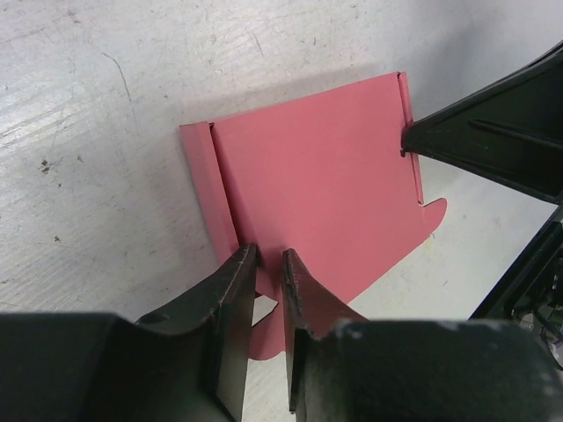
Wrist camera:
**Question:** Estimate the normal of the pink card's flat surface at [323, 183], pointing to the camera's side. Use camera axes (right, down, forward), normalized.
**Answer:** x=0.58, y=0.05, z=-0.81

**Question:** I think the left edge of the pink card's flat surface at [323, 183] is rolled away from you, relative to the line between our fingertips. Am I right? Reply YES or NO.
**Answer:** NO

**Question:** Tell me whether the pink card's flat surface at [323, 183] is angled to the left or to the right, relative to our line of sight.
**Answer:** to the right

